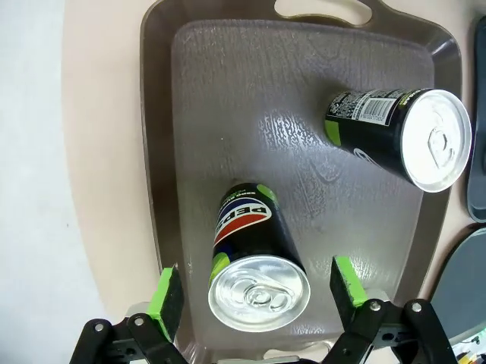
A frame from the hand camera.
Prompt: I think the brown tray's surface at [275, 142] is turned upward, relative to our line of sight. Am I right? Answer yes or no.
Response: no

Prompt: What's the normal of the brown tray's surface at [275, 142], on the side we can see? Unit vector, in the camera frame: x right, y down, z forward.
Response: (0.04, 0.30, -0.95)

